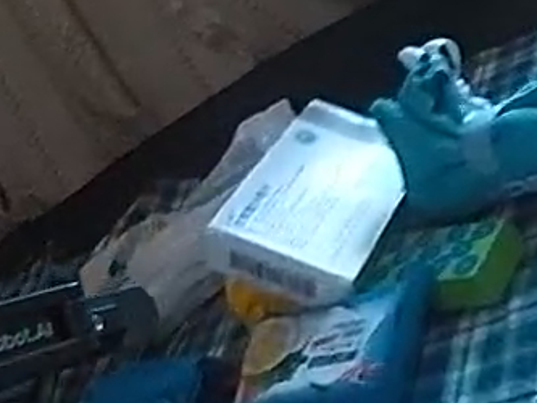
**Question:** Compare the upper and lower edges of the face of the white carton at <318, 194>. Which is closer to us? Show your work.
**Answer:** Normal (right, down, forward): x=0.01, y=-0.79, z=-0.61
Result: lower

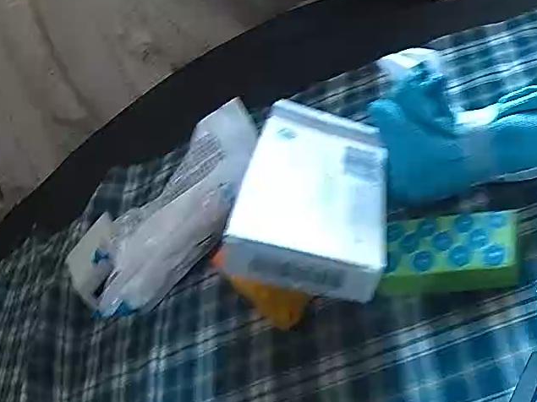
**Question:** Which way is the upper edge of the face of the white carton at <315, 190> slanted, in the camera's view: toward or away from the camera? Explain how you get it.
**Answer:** Normal (right, down, forward): x=0.15, y=-0.74, z=-0.66
Result: away

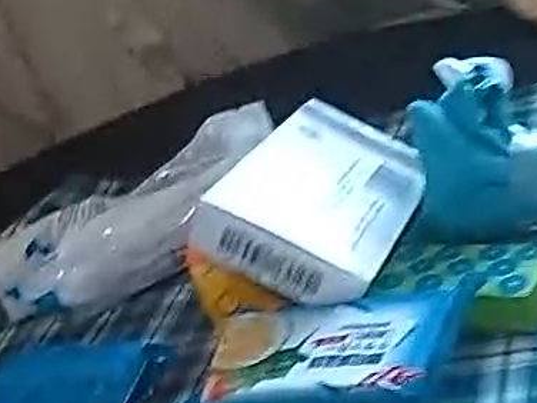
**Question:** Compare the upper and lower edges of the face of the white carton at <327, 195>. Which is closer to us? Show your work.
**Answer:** Normal (right, down, forward): x=0.29, y=-0.80, z=-0.53
Result: lower

